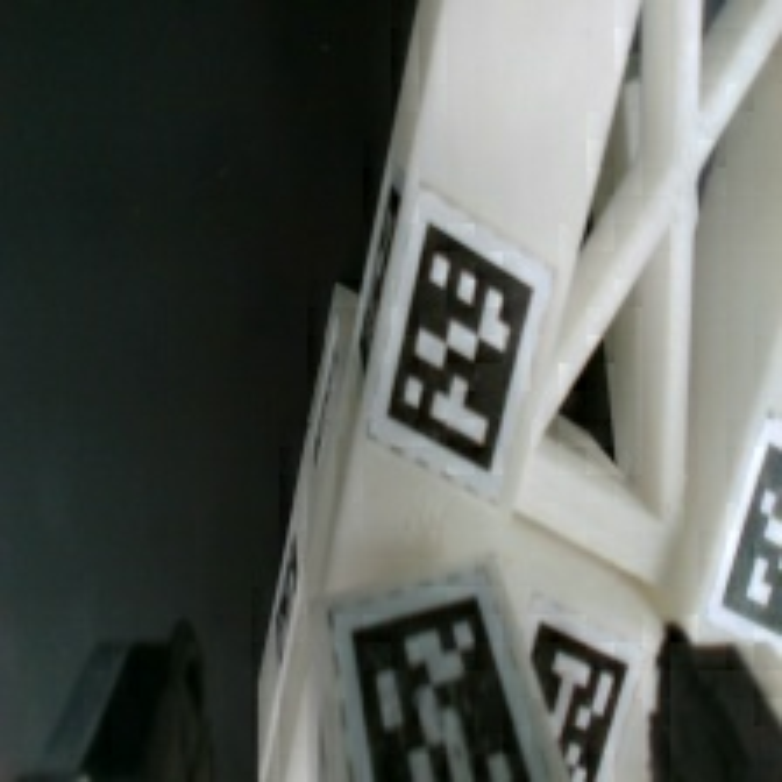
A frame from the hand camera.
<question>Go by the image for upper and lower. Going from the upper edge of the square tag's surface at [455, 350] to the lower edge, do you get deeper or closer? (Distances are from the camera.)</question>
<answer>deeper</answer>
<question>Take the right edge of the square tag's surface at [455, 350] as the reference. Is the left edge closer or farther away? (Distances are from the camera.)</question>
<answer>closer</answer>
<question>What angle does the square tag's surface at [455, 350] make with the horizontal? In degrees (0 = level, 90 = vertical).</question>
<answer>1°</answer>
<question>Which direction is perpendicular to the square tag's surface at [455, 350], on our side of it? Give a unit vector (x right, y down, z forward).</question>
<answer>x=0.11, y=0.30, z=-0.95</answer>
